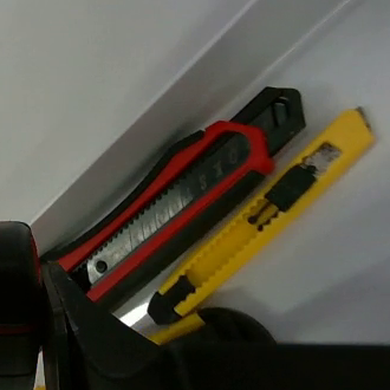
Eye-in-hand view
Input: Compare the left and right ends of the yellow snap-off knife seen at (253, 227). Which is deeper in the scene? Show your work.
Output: Ends: right (371, 118); left (153, 318)
Axis, left to right (right, down, forward): [0.66, -0.73, -0.18]
Result: Left.
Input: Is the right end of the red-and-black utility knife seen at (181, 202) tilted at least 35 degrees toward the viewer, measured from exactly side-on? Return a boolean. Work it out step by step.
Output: Ends: right (300, 94); left (77, 295)
Axis, left to right (right, down, forward): [0.70, -0.67, -0.24]
Result: False
